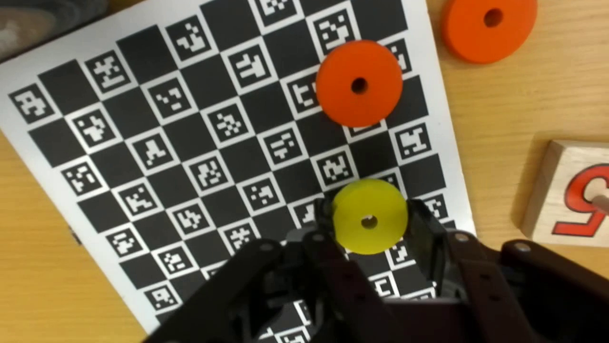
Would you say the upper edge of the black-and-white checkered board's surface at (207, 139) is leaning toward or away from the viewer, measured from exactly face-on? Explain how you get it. Normal (right, down, forward): x=0.01, y=0.36, z=-0.93
Result: toward
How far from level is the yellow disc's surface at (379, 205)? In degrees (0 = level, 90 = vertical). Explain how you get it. Normal (right, down, forward): x=-0.02, y=0.31, z=-0.95
Up: x=0.01, y=0.36, z=-0.93
Result: 3 degrees
